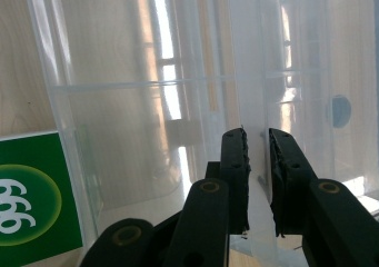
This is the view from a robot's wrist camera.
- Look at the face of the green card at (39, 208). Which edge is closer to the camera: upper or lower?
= upper
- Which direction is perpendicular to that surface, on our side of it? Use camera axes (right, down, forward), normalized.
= x=0.24, y=0.11, z=-0.97
